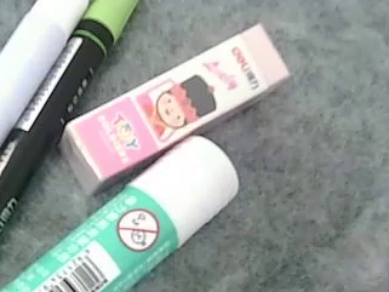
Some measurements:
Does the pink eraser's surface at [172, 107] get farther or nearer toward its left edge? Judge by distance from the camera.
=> Nearer.
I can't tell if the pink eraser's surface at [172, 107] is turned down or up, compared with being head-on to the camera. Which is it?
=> Up.
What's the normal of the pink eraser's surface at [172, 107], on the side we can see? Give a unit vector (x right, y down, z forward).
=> (0.39, -0.29, -0.87)
